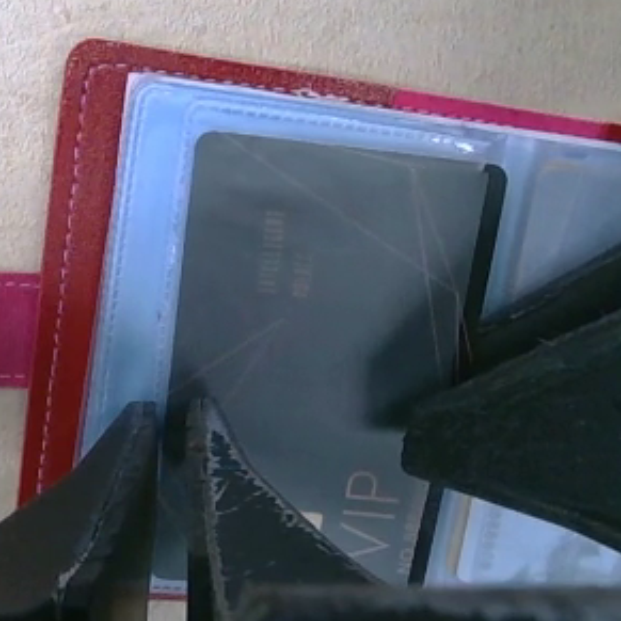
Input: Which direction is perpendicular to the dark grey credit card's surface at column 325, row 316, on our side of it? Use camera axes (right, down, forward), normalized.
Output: [0.26, 0.23, -0.94]
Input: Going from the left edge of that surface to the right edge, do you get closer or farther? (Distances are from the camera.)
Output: Farther.
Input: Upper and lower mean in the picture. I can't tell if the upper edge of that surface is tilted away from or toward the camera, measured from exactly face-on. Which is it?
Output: Toward.
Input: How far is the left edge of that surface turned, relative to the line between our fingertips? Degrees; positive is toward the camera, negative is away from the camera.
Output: 8
